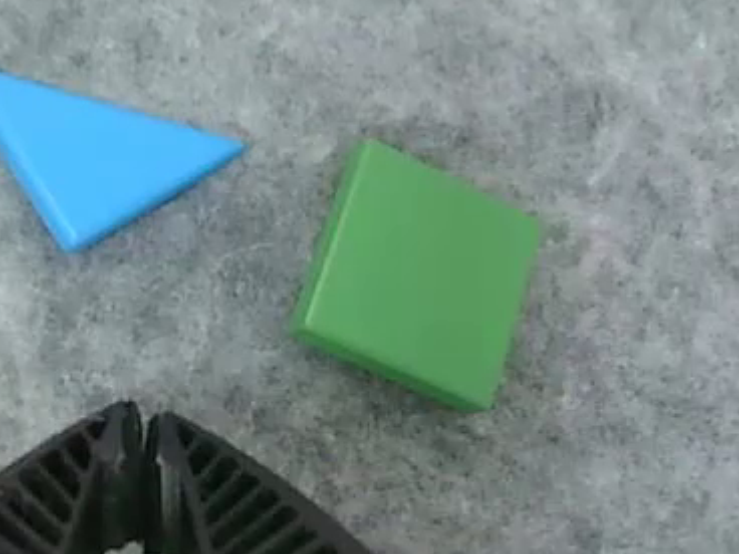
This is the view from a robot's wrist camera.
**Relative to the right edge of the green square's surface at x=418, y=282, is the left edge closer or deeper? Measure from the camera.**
Closer

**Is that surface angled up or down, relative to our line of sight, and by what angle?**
12° up

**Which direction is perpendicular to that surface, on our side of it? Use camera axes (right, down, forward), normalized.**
[0.39, -0.19, -0.90]

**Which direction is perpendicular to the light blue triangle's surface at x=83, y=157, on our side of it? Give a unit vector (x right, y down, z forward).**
[0.41, -0.21, -0.89]

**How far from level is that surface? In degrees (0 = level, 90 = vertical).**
2°

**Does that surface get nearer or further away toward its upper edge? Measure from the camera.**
Further away

